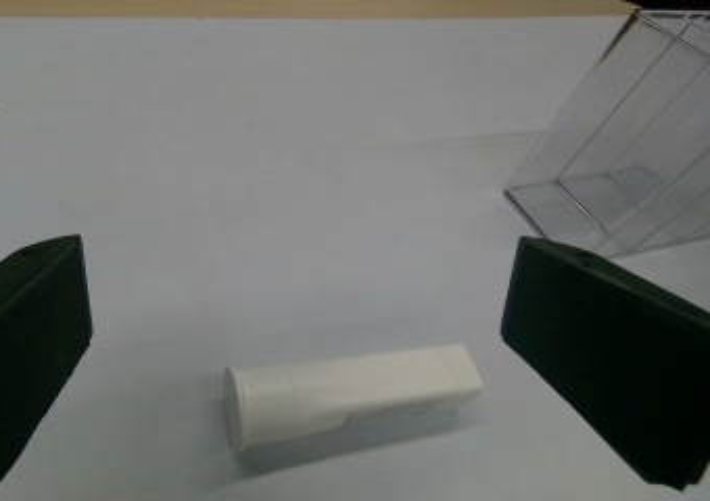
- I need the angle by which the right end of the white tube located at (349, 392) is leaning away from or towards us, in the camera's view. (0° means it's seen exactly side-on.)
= away by 27 degrees
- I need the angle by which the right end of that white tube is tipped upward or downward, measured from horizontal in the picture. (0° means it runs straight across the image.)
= up by 9 degrees
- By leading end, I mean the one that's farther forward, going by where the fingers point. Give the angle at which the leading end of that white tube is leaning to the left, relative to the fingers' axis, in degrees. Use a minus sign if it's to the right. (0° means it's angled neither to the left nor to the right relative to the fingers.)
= -73
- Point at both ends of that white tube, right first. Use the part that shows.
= (479, 371) and (226, 411)
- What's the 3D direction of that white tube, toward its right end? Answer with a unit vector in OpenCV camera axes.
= x=0.88, y=-0.05, z=0.47
